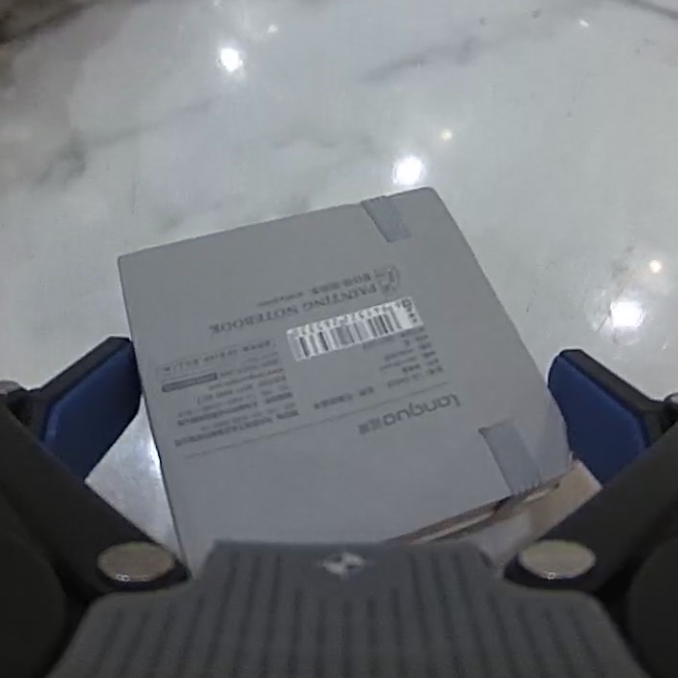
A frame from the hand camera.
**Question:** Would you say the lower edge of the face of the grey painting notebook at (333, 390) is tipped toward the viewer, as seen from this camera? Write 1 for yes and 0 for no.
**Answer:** 1

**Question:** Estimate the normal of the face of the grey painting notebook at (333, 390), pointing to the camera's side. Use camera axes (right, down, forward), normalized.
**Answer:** x=0.08, y=-0.57, z=-0.82

